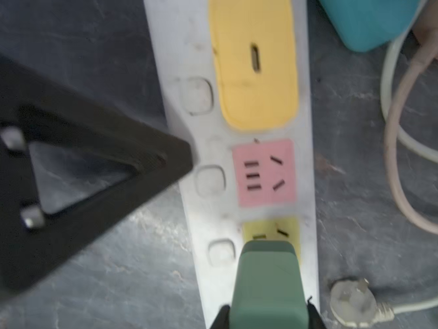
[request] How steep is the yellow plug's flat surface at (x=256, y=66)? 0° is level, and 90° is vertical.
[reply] 1°
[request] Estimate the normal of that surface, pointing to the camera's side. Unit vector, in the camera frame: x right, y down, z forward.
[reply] (-0.08, 0.11, -0.99)
